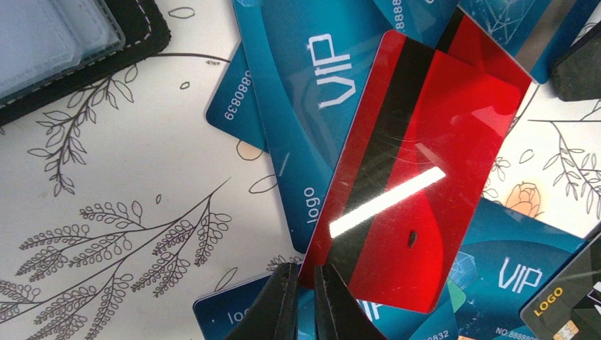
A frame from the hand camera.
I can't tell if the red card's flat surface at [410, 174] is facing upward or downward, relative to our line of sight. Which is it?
Down
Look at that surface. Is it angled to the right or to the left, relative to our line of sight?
Right
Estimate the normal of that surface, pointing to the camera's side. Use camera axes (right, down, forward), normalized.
(0.20, 0.16, -0.97)
